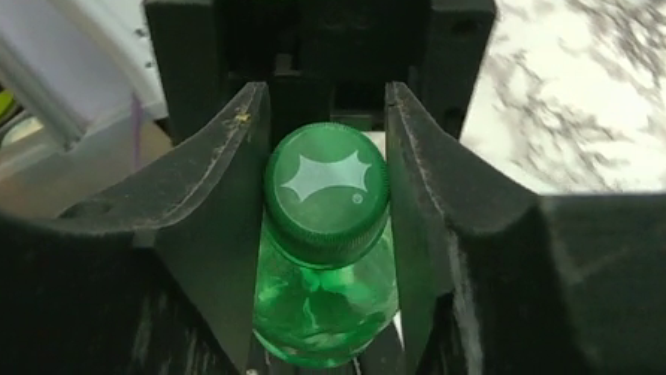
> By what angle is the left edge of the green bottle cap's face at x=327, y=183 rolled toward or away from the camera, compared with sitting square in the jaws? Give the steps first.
Normal (right, down, forward): [-0.03, -0.35, -0.94]
Line between the fingertips: [1.00, -0.01, -0.04]
Result: 0 degrees
